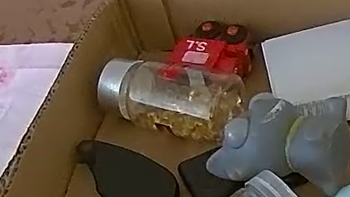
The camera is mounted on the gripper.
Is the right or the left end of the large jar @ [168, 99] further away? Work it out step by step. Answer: Ends: right [238, 119]; left [98, 78]
Axis, left to right (right, down, forward): (0.89, 0.26, -0.38)
Result: Left.
